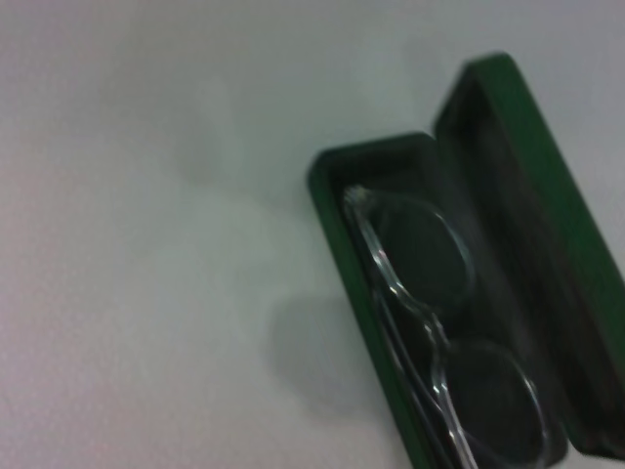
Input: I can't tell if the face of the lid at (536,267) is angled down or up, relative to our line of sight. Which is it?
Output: Down.
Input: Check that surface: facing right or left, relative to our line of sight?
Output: Left.
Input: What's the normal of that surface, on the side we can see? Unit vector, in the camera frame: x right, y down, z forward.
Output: (-0.94, 0.32, -0.11)
